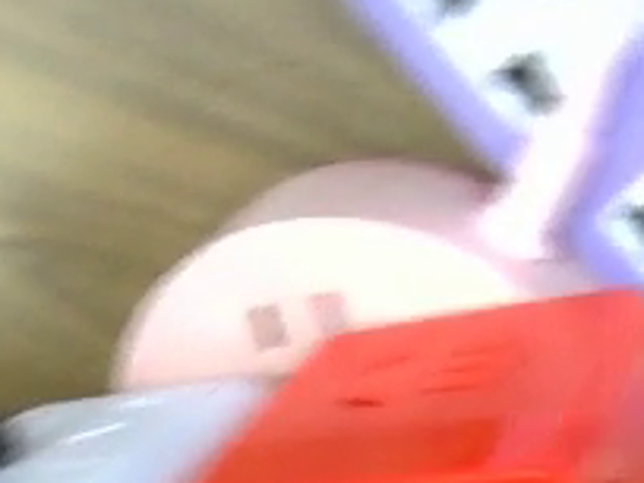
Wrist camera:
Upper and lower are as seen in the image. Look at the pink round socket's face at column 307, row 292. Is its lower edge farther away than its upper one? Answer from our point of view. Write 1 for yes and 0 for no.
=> 1
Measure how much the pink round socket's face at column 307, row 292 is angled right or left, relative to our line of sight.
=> left by 20°
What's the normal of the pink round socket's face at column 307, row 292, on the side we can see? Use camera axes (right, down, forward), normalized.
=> (-0.33, 0.14, -0.93)
